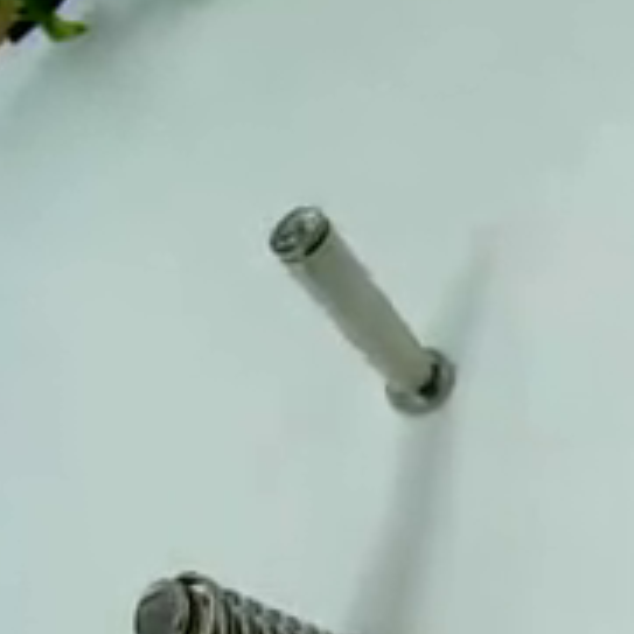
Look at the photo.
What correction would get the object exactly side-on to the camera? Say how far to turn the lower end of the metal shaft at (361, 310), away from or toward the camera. turn it 44° toward the camera
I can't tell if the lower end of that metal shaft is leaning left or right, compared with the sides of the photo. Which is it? right
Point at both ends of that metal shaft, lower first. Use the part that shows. (439, 404) and (285, 215)
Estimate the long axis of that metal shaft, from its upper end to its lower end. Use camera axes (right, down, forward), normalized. [0.52, 0.55, 0.65]
